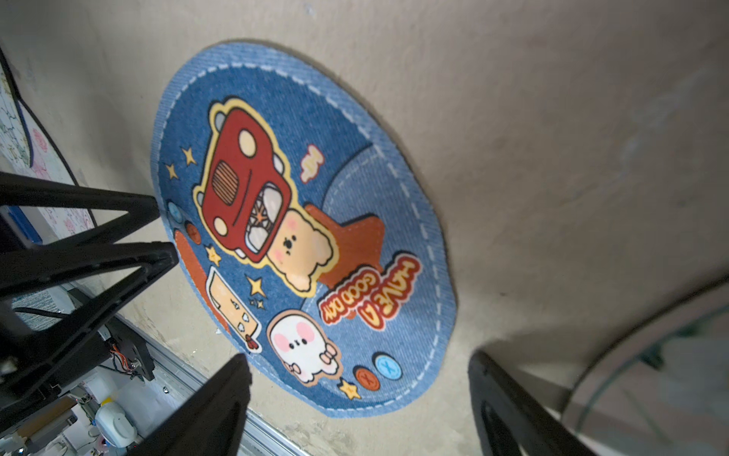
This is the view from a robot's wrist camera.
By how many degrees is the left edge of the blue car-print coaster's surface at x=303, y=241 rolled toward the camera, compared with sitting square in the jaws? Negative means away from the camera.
-26

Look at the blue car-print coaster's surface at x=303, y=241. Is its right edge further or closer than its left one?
closer

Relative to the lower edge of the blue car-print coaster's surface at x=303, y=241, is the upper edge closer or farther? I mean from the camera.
closer

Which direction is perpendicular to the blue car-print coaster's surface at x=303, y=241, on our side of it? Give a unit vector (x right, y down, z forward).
x=-0.44, y=0.40, z=-0.81

